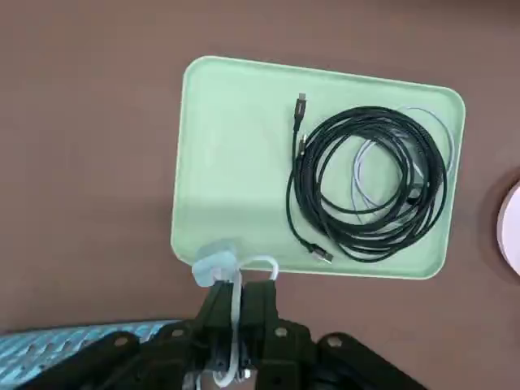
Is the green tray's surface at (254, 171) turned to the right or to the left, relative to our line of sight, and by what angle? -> 4° right
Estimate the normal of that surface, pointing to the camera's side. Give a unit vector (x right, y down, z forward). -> x=0.09, y=0.07, z=-0.99
